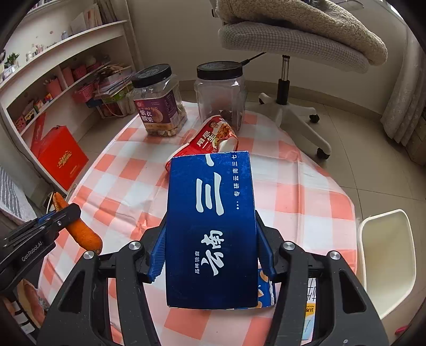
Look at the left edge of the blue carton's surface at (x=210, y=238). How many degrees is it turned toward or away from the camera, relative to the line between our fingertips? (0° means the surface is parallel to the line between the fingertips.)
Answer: 5 degrees away.
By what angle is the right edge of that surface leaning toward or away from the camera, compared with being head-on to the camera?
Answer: 5 degrees toward.
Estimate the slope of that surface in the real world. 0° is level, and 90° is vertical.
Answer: 14 degrees.
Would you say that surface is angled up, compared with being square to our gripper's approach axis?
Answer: Yes.
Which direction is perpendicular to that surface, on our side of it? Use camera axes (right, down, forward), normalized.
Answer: (-0.08, -0.41, -0.91)
